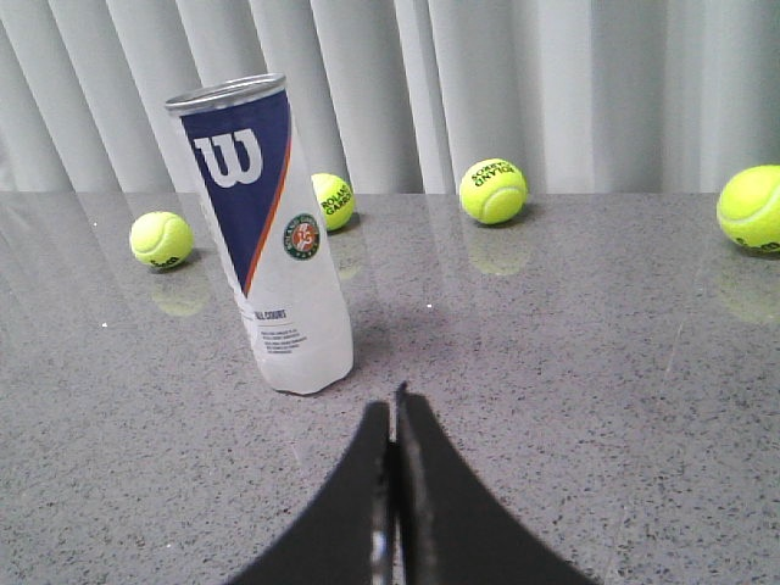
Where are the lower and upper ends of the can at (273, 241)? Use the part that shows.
(315, 391) and (228, 81)

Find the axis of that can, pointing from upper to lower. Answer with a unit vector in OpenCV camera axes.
(0.14, 0.83, 0.54)

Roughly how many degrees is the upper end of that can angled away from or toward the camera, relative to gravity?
toward the camera by 5 degrees

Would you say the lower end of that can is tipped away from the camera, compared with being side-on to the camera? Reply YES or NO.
YES

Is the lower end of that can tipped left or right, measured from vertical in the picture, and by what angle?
right by 16 degrees

